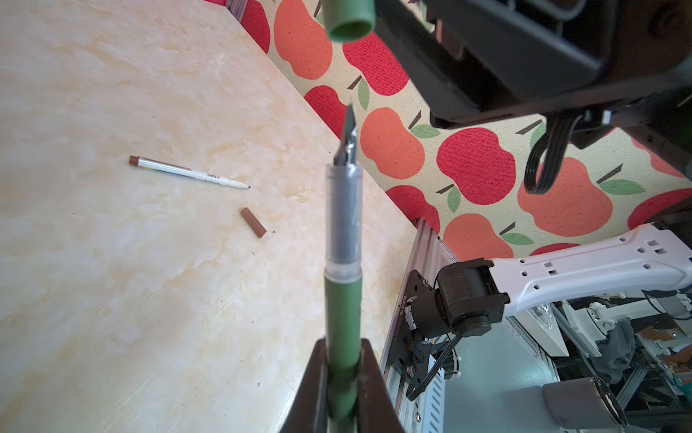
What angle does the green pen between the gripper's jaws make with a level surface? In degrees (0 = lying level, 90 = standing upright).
42°
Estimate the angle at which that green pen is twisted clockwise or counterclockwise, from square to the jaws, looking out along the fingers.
0°
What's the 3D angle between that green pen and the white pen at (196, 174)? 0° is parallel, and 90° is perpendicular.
72°
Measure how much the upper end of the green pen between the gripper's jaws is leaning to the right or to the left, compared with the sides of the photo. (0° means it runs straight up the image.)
1° right
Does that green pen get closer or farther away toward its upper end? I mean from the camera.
Closer
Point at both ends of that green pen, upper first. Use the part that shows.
(345, 105) and (341, 432)
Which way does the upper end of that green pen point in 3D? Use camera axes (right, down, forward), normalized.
x=0.01, y=-0.96, z=-0.26
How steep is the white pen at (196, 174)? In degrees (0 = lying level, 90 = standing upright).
1°
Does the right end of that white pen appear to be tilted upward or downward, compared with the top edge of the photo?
Down
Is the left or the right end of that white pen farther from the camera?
Right
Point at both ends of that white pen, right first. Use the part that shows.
(250, 187) and (129, 158)
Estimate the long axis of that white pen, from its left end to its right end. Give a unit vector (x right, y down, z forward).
x=0.73, y=0.15, z=0.67
